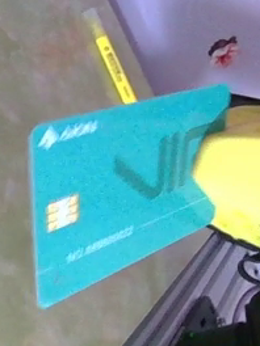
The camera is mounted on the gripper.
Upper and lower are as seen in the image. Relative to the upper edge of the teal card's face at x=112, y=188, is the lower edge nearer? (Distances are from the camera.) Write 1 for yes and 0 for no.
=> 0
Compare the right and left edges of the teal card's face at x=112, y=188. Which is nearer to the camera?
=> Left.
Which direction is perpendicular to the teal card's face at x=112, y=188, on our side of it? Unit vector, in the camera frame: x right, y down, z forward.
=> (0.73, 0.26, -0.63)
